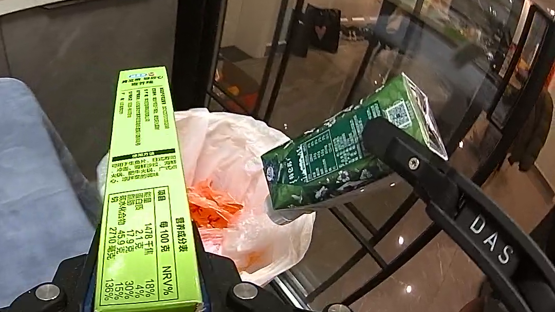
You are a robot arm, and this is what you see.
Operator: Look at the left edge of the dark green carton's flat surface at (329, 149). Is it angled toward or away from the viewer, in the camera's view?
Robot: Away.
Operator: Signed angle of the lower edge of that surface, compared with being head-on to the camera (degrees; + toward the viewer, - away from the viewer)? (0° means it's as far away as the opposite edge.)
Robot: 5
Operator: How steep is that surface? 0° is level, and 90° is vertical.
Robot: 73 degrees.
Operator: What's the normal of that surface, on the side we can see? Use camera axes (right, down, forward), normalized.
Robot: x=-0.67, y=-0.07, z=-0.74
